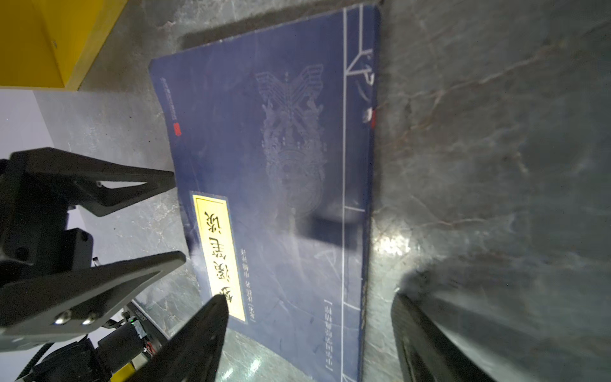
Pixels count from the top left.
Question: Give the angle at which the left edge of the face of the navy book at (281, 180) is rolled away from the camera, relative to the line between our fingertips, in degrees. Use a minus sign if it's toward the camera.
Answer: 28

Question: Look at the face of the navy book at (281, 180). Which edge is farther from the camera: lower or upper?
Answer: Lower.

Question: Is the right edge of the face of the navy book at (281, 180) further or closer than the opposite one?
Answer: Closer.

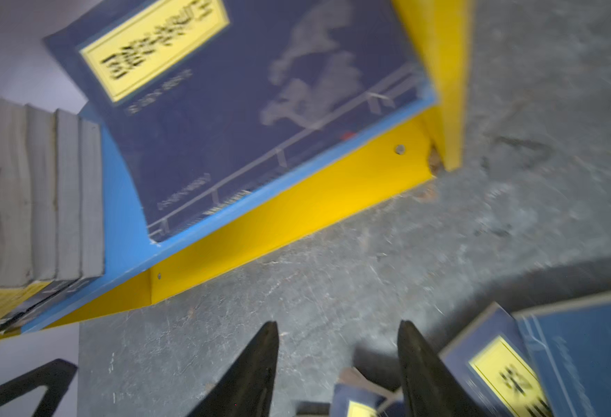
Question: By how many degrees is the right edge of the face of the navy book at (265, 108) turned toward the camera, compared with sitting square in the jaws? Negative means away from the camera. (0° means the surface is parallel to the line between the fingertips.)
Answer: 23

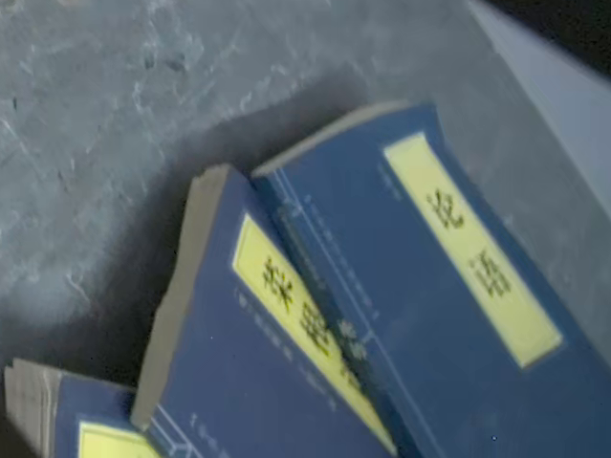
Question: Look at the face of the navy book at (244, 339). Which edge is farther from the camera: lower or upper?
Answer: Upper.

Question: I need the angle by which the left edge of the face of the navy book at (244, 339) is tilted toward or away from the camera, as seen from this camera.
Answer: Toward by 54°.

